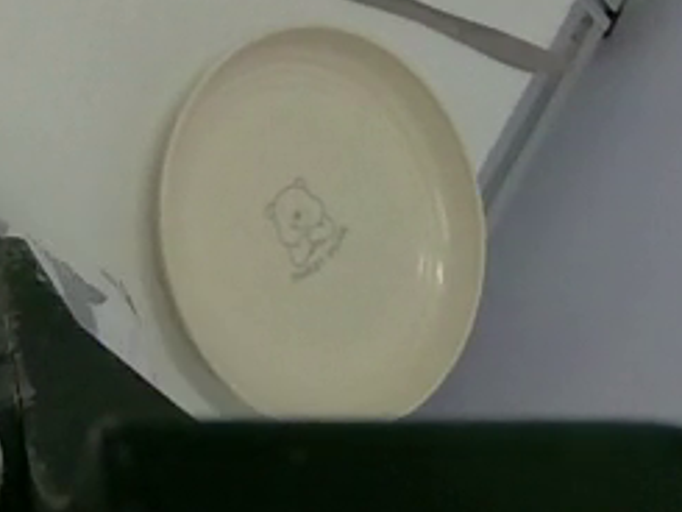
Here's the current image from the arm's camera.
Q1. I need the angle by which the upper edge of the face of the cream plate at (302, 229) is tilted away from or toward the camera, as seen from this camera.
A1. 3° away from the camera

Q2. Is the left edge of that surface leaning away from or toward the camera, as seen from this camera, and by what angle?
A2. 40° toward the camera

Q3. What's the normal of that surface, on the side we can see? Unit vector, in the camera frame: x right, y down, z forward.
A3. [0.67, -0.02, -0.74]

